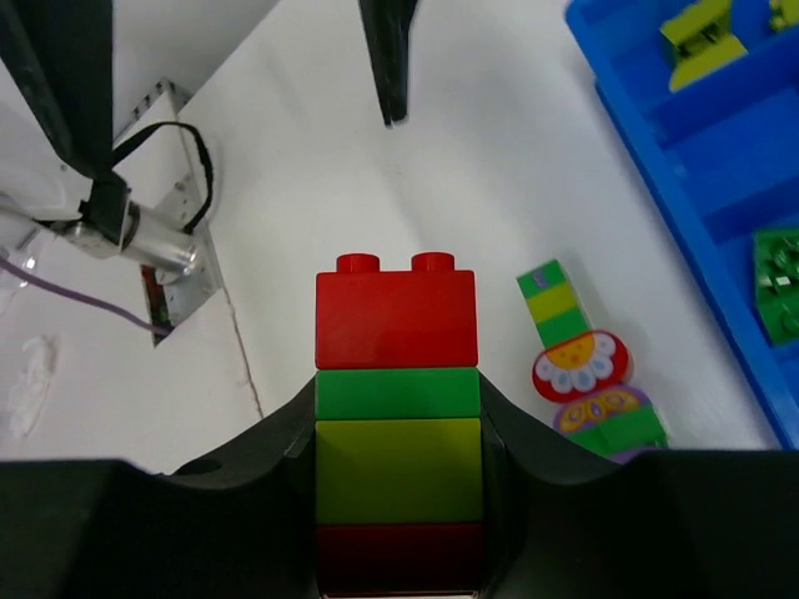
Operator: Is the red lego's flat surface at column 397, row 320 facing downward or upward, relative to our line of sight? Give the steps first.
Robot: Normal (right, down, forward): (-0.01, -0.20, -0.98)
Result: Up.
